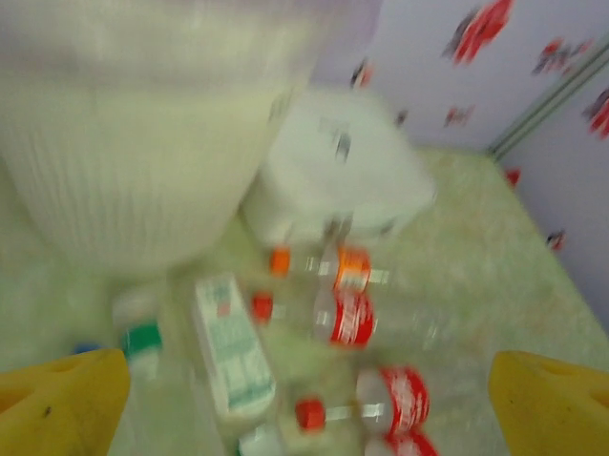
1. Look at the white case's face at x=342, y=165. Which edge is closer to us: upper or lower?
the lower edge
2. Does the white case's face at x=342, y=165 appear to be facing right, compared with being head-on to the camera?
yes
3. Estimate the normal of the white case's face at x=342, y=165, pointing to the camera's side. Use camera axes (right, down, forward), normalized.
[0.38, -0.54, -0.75]
